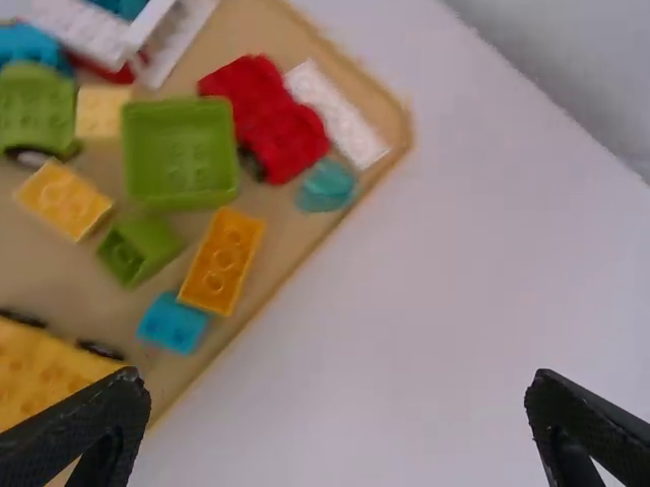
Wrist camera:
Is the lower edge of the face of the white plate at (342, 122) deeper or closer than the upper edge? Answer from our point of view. closer
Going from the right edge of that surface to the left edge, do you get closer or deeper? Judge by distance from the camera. closer
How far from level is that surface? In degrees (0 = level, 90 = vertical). 5 degrees
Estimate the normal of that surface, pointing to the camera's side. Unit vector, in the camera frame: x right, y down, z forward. (0.25, -0.31, -0.92)
